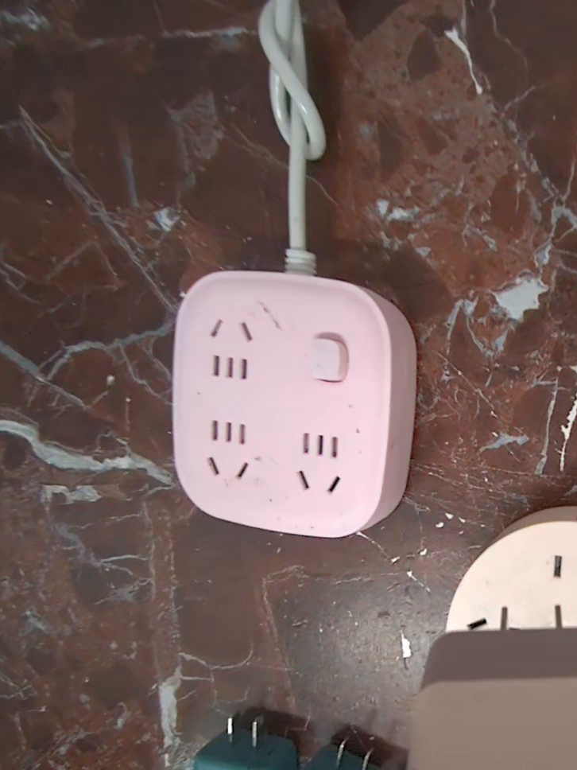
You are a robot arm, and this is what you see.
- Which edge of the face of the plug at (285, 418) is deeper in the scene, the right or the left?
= Left.
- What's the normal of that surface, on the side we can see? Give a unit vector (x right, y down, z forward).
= [-0.56, -0.02, -0.83]
